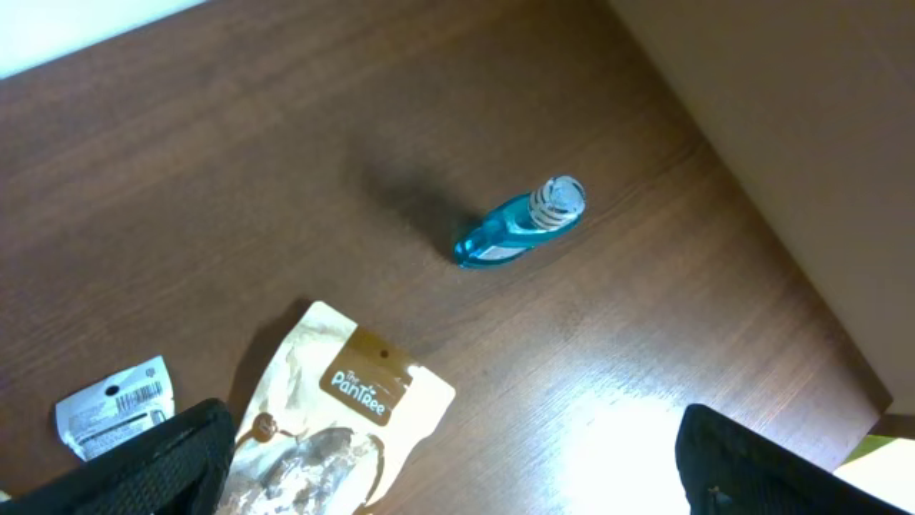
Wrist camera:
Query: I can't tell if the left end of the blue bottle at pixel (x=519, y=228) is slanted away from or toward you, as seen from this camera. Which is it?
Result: away
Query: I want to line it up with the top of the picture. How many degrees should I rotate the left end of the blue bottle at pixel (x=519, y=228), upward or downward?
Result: turn it up by 28 degrees
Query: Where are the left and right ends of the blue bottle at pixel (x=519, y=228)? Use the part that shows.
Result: (x=456, y=262) and (x=585, y=192)
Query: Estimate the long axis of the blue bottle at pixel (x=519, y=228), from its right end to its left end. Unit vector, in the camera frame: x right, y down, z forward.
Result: (-0.41, 0.23, 0.88)
